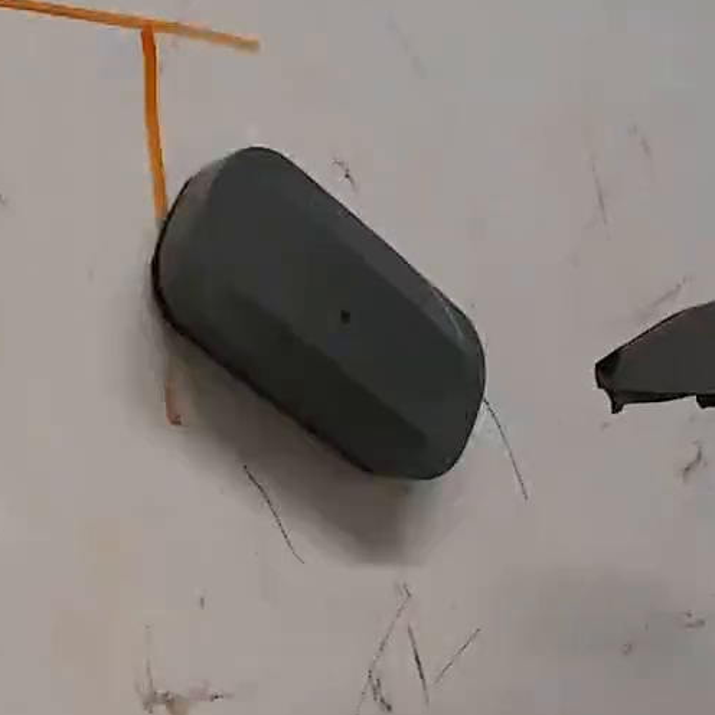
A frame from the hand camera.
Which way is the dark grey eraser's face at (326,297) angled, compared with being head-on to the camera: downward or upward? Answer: upward
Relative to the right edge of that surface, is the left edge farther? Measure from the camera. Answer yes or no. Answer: no
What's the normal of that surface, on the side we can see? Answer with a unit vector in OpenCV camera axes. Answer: [0.72, -0.12, -0.68]
